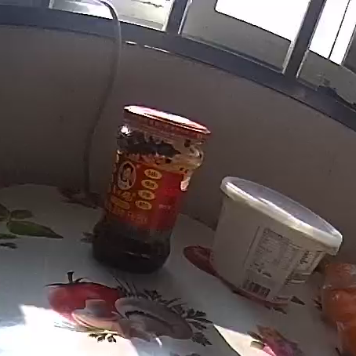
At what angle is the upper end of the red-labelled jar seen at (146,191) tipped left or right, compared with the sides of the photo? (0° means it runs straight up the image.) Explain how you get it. Ends: upper (167,112); lower (125,270)
Result: 15 degrees right.
